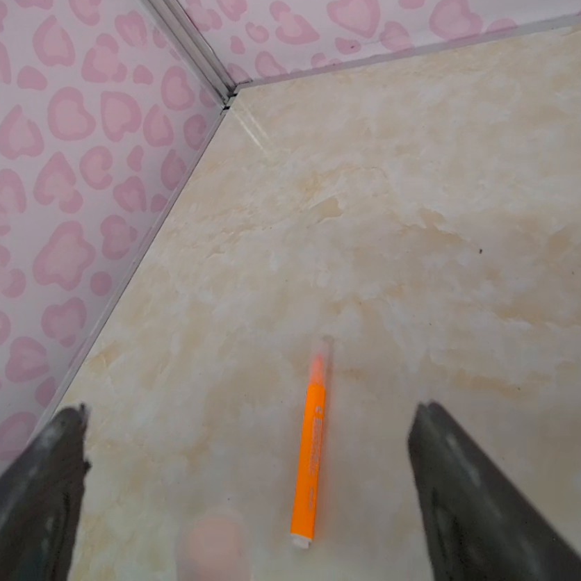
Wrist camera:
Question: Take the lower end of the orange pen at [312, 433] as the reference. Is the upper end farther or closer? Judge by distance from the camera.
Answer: Farther.

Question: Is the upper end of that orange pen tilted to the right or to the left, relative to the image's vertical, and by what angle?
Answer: To the right by 6 degrees.

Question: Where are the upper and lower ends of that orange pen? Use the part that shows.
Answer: [322, 336] and [300, 547]

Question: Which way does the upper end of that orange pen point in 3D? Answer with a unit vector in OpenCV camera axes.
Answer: (0.16, -0.85, 0.50)

